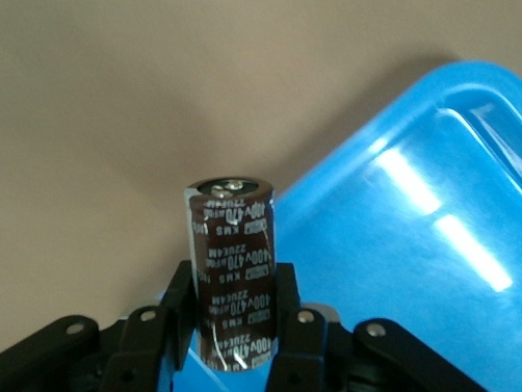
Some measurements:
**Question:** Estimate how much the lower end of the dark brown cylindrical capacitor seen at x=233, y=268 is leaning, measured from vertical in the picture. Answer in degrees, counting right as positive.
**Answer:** 3

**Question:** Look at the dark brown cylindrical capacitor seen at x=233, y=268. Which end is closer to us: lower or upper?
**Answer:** Upper

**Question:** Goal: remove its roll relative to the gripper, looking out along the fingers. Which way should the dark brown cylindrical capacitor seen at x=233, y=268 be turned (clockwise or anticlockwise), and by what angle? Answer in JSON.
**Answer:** {"turn": "clockwise", "degrees": 2}

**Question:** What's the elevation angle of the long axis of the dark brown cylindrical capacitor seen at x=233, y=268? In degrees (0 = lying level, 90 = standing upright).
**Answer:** 1°

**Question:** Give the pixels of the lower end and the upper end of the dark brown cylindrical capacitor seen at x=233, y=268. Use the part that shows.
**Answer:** x=239, y=371 and x=228, y=177

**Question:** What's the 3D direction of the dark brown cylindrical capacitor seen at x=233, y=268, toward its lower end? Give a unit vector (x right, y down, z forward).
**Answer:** (0.05, 0.98, 0.22)

